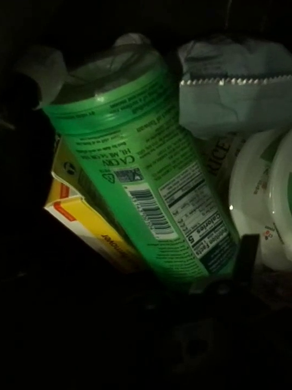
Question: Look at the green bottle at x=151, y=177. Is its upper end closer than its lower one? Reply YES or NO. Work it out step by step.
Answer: Ends: upper x=88, y=56; lower x=207, y=284
Axis, lower to upper (right, down, forward): [-0.41, -0.80, -0.43]
Result: YES

